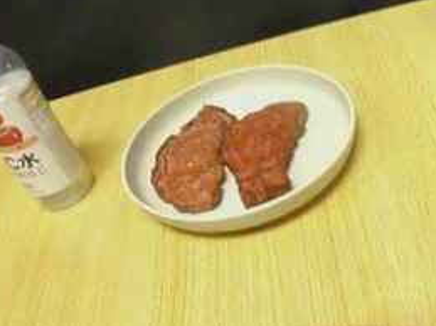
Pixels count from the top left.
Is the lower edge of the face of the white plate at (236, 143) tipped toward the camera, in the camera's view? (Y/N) Y
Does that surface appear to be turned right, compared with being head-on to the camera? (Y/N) N
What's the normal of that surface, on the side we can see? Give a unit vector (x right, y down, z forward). x=-0.34, y=-0.66, z=-0.67
